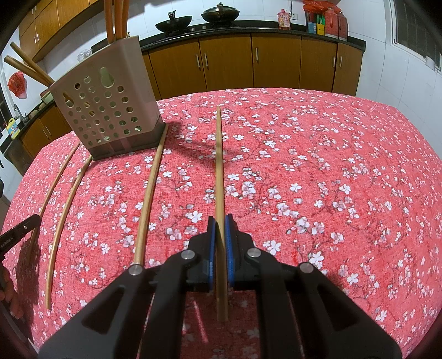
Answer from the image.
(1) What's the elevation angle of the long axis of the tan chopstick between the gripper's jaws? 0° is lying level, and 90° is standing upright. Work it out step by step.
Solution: Ends: upper (218, 106); lower (222, 321)
Axis, lower to upper (right, down, forward): (-0.02, -0.76, 0.65)
Up: (-0.10, -0.64, -0.76)
Result: 1°
